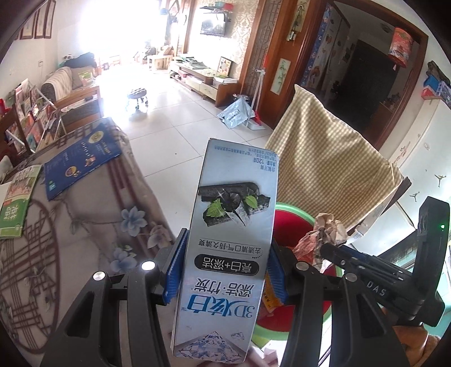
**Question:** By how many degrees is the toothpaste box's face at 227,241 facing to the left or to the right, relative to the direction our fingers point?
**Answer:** right by 6°

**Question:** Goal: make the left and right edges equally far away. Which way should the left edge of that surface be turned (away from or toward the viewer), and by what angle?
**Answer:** turn it away from the viewer by 6°

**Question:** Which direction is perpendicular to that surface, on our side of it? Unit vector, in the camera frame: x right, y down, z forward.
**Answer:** (0.10, -0.31, -0.95)

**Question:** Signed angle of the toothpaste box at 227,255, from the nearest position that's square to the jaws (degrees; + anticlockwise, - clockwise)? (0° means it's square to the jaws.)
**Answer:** -13

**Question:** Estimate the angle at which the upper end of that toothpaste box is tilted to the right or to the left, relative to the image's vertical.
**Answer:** right by 11°

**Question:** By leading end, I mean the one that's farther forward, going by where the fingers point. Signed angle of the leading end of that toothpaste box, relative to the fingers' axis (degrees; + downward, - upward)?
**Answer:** -58

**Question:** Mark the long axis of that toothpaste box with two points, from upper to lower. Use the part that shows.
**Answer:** 247,143 and 203,363

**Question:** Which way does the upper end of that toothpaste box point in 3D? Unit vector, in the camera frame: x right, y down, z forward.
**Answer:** (0.19, -0.93, 0.33)

